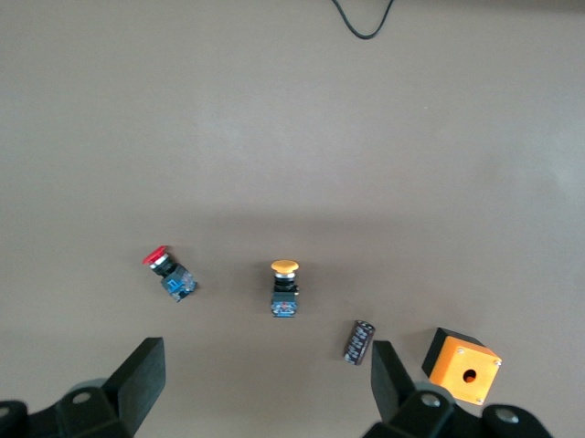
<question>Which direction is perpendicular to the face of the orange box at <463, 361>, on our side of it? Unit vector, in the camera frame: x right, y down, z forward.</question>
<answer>x=0.03, y=0.10, z=-0.99</answer>
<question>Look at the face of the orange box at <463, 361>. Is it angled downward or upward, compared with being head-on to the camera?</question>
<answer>Down</answer>
